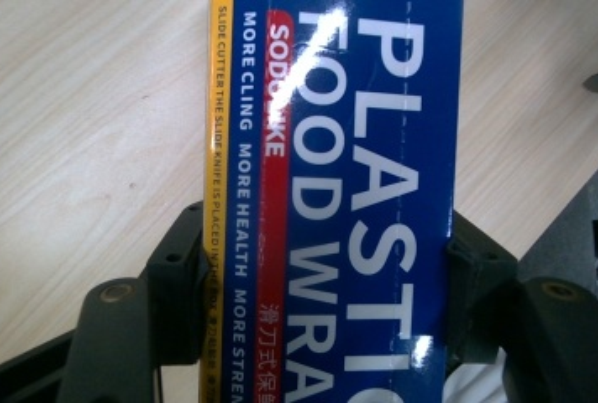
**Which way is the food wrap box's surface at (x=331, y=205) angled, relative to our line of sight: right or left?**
right

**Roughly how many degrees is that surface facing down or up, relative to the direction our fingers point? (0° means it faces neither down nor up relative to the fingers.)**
up by 15 deg

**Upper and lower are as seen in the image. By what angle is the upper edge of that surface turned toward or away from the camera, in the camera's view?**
toward the camera by 3 deg

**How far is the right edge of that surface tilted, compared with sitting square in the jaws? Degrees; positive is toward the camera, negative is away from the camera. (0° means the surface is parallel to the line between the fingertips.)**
-4

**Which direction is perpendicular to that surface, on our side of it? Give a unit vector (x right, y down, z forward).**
(0.13, 0.04, -0.99)

